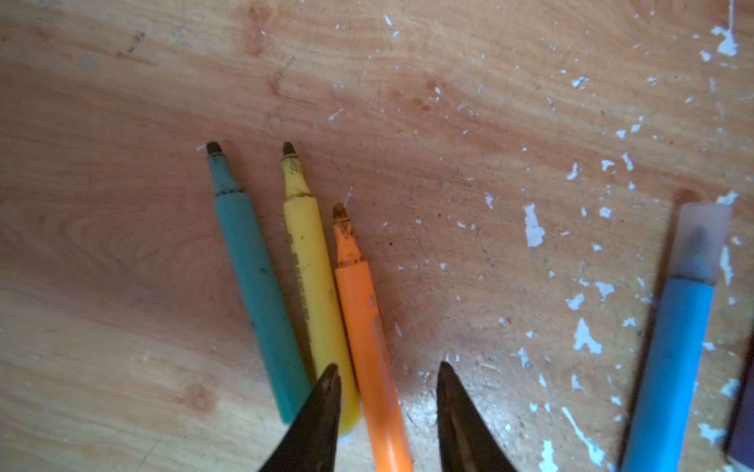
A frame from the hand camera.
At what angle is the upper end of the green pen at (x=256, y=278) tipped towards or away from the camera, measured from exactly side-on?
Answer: 3° away from the camera
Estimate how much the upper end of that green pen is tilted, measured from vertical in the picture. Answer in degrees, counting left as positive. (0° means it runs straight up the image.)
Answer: 18
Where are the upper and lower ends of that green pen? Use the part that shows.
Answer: (x=213, y=141) and (x=300, y=415)
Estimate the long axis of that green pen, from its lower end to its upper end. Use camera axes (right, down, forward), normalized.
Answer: (-0.35, -0.94, 0.03)
